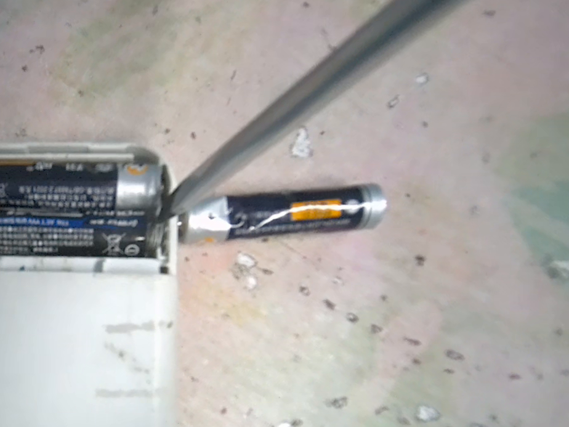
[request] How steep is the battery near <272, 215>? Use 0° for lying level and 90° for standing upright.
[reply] 3 deg.
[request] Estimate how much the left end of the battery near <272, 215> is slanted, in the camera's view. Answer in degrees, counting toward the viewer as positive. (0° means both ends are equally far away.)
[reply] 29
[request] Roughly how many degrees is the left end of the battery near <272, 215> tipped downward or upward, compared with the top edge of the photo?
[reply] Downward by 6 deg.
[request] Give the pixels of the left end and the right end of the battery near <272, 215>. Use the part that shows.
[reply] <180, 225> and <387, 203>
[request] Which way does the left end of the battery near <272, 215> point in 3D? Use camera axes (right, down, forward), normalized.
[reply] (-0.87, 0.06, -0.49)
